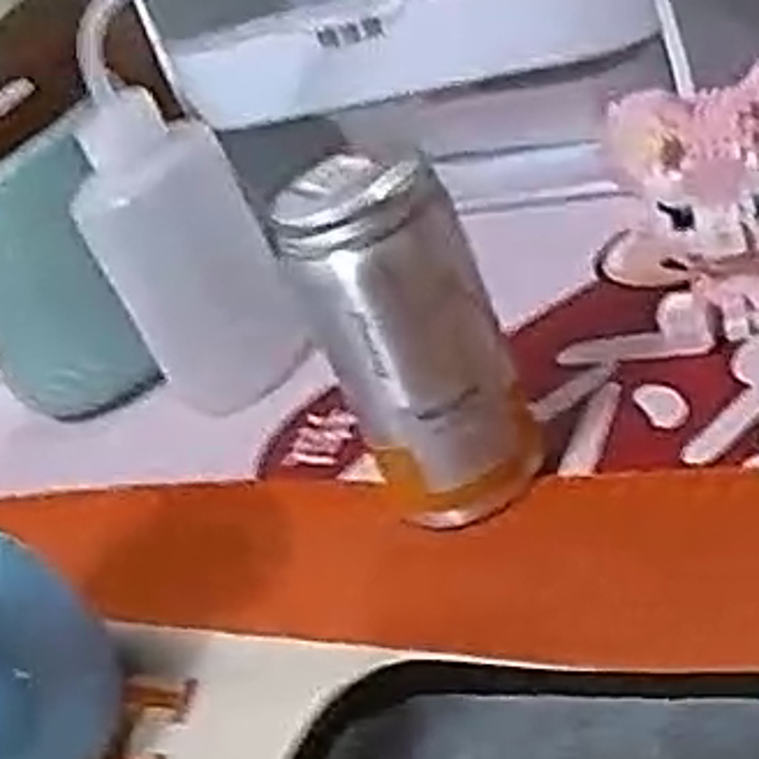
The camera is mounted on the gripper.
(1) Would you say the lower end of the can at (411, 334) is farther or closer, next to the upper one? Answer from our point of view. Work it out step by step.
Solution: Ends: lower (491, 513); upper (336, 153)
Axis, upper to lower (right, down, forward): x=0.41, y=0.83, z=0.39
Result: Farther.
